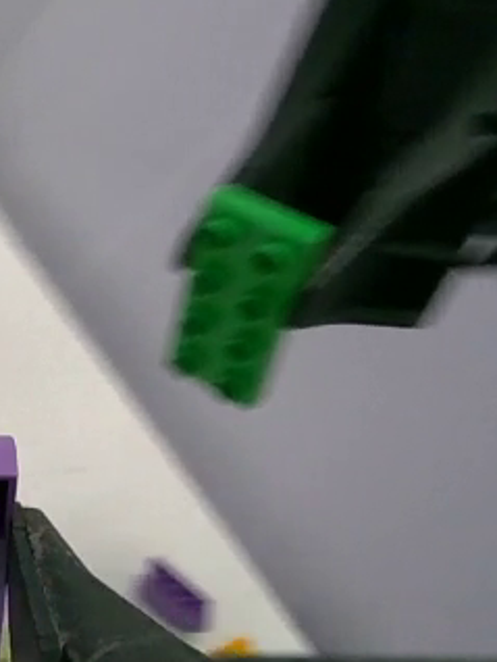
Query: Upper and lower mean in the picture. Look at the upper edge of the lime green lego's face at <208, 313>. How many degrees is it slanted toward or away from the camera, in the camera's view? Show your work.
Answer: Normal (right, down, forward): (-0.40, 0.48, -0.78)
Result: toward the camera by 31°
